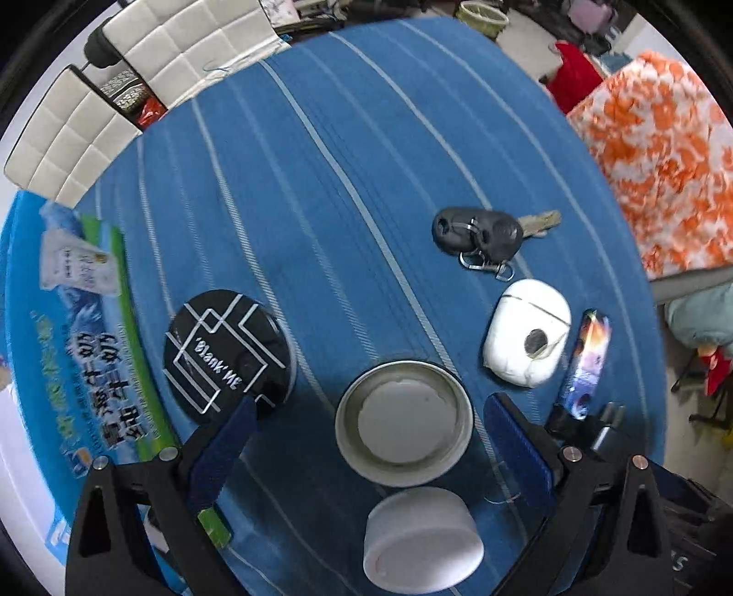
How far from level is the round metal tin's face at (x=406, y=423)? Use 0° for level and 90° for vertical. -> 3°
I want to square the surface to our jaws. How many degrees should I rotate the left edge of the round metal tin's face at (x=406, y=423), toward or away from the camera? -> turn it 3° toward the camera
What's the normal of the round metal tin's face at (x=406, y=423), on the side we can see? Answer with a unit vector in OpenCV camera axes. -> (-0.05, -0.14, -0.99)
